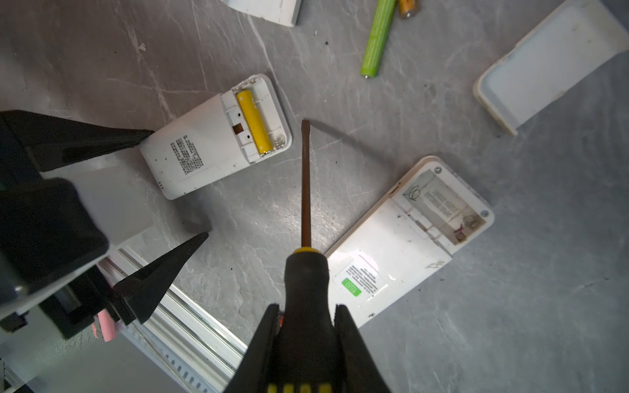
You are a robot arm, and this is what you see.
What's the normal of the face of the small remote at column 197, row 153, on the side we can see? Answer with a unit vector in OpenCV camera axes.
(-0.22, 0.29, -0.93)
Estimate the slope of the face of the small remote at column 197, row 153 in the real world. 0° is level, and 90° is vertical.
3°
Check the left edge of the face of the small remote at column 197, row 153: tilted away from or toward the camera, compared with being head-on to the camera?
away
